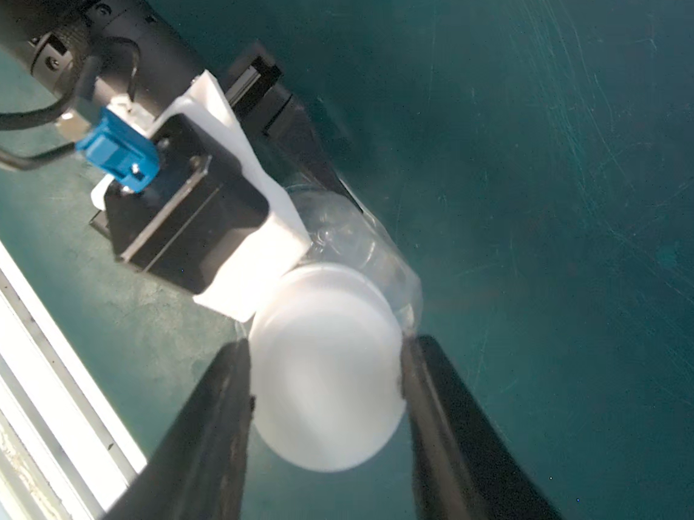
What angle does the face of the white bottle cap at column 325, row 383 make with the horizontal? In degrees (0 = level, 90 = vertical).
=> 8°.
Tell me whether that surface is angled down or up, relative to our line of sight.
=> Down.
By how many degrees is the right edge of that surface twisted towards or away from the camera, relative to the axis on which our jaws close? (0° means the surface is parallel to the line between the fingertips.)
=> Towards by 3°.
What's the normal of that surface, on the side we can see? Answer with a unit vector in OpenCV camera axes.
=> [0.02, 0.11, -0.99]
